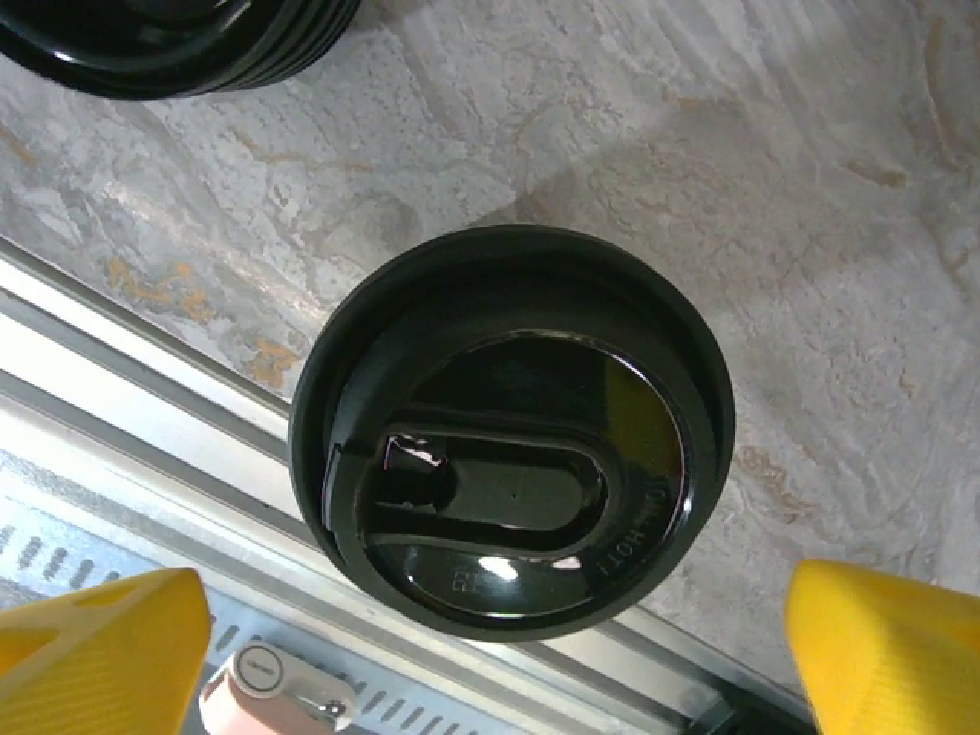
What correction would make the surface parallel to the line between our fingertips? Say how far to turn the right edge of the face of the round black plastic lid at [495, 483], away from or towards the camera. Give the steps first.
Normal (right, down, forward): (0.09, 0.31, -0.95)
Line between the fingertips: (1.00, -0.02, -0.01)
Result: Turn it towards the camera by 5 degrees
